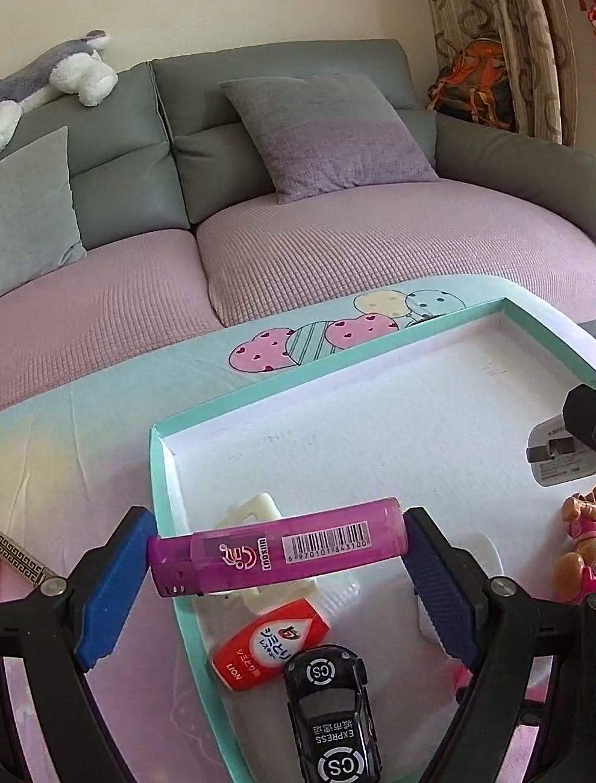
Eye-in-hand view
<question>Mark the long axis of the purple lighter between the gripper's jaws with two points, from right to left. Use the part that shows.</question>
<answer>(405, 523) and (149, 572)</answer>
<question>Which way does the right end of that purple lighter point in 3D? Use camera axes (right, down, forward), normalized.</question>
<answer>x=0.98, y=-0.19, z=0.10</answer>
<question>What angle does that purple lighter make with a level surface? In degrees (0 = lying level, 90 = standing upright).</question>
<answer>4°</answer>
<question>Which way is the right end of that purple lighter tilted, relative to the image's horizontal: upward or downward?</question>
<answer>Upward</answer>
